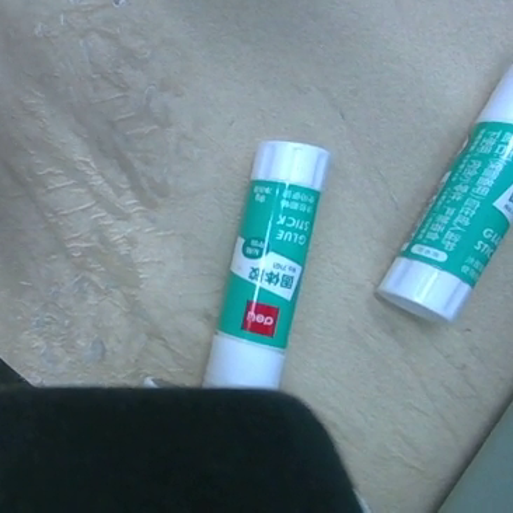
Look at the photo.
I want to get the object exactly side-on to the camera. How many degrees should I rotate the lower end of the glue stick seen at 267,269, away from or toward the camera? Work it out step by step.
Ends: lower 237,396; upper 296,142
Axis, upper to lower (right, down, forward): [-0.22, 0.97, -0.03]
Result: Turn it 1° away from the camera
